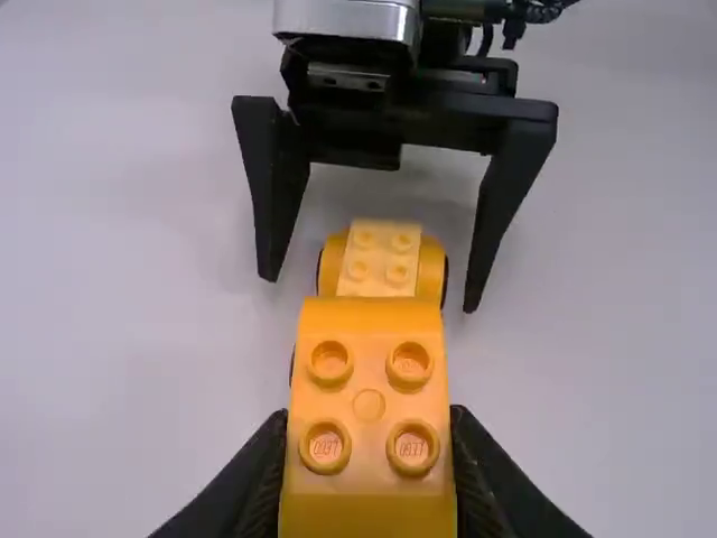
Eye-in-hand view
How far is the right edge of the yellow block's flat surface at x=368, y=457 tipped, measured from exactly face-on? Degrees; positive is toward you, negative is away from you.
1
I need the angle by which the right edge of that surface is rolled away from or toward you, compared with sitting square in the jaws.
Toward me by 1°
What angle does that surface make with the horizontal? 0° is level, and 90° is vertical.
5°
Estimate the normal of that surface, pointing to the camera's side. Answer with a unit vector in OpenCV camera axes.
[-0.04, -0.49, -0.87]
